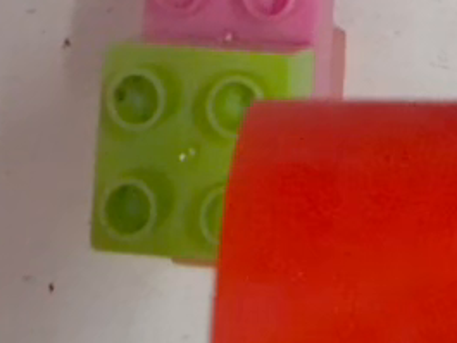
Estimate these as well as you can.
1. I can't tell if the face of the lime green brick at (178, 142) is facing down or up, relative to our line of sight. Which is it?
Down
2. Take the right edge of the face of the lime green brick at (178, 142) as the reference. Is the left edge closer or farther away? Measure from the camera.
Farther away
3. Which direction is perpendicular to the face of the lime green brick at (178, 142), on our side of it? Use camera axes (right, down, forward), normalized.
(-0.20, 0.17, -0.96)
